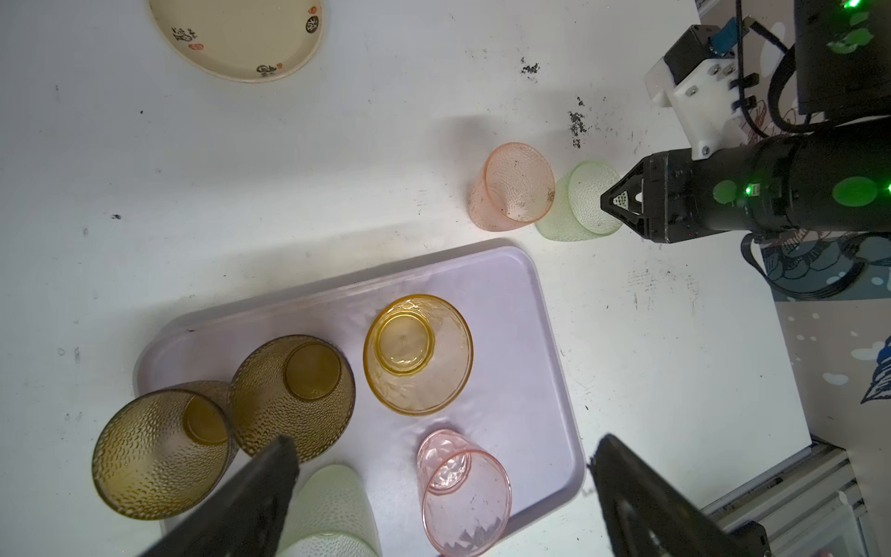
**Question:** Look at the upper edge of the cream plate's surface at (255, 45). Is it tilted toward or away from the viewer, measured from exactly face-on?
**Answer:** away from the viewer

